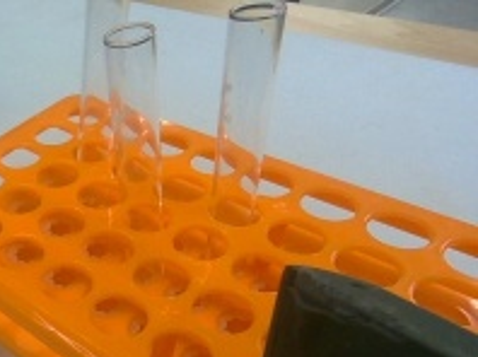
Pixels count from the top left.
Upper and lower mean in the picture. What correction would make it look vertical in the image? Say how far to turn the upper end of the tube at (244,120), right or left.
Turn it 7 degrees left
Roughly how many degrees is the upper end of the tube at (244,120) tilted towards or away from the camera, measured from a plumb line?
3 degrees towards the camera
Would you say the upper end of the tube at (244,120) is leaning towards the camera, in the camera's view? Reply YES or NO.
YES
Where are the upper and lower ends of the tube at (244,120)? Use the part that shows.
(258,2) and (231,225)
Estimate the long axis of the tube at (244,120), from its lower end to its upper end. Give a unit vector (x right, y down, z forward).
[0.05, -0.78, -0.62]
